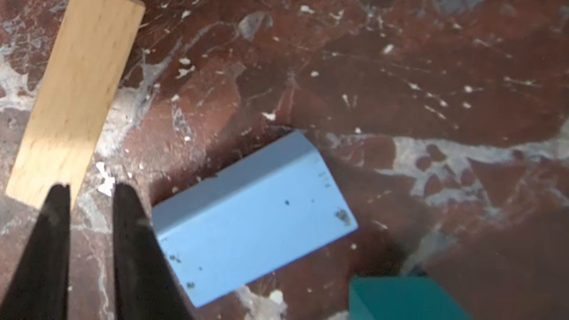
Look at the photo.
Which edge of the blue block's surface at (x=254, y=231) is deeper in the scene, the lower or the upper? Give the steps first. Normal (right, down, forward): (0.34, 0.44, -0.83)
Result: The lower edge
